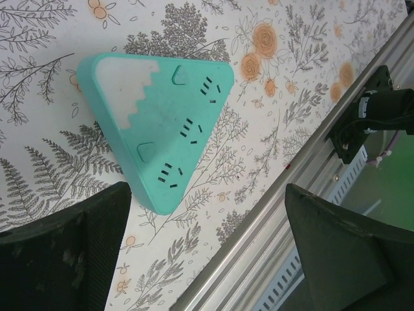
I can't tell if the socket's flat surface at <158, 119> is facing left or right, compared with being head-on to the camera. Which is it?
right
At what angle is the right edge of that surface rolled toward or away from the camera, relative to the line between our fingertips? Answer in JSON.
{"direction": "away", "degrees": 43}
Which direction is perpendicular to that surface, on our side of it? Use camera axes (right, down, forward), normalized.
x=0.67, y=0.16, z=-0.73
